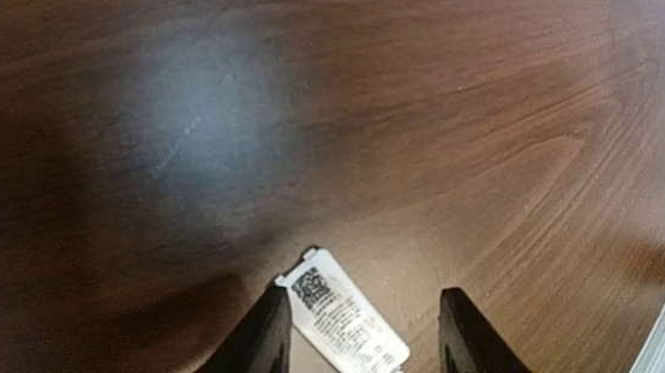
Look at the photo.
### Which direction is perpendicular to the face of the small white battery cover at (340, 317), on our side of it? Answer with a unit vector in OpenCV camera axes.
(0.42, -0.02, -0.91)

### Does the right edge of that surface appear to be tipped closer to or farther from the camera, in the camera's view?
Farther.

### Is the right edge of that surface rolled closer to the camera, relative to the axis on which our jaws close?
No.

